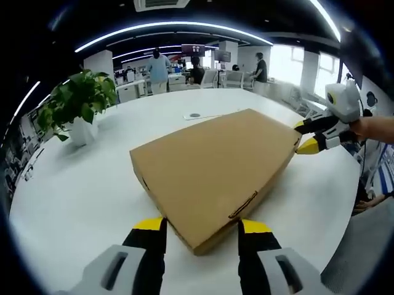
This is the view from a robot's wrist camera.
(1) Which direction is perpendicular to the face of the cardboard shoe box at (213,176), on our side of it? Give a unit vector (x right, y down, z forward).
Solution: [-0.01, -0.80, -0.60]
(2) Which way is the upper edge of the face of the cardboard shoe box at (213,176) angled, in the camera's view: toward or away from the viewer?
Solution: away from the viewer
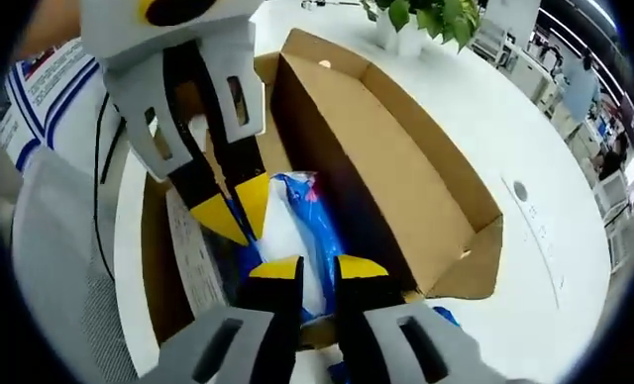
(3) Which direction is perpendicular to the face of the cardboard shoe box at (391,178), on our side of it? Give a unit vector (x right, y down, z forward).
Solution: [0.47, -0.57, -0.67]
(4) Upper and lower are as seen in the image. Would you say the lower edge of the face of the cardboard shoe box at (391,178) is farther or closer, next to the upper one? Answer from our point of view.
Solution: closer
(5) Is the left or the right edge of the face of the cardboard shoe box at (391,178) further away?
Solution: the right edge
